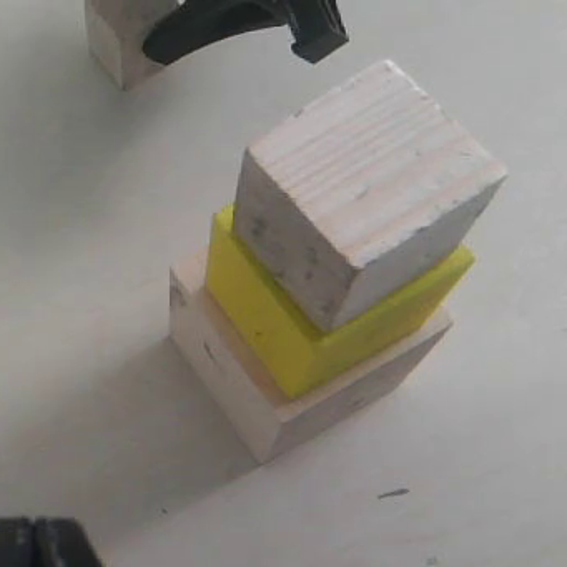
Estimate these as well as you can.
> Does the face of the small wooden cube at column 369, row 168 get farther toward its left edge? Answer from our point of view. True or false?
false
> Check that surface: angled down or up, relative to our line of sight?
up
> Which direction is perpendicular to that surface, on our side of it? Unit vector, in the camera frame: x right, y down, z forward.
[0.11, -0.43, -0.90]
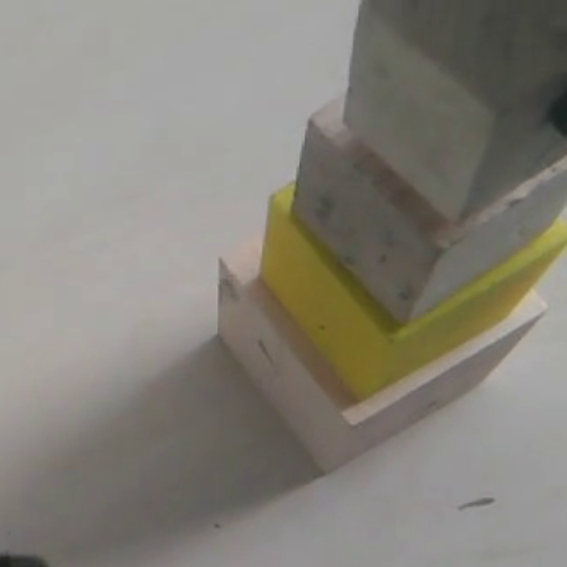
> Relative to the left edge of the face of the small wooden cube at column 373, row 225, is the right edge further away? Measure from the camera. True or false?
false
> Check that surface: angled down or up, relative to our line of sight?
down
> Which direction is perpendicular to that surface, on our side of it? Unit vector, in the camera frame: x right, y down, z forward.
[-0.78, 0.54, -0.32]
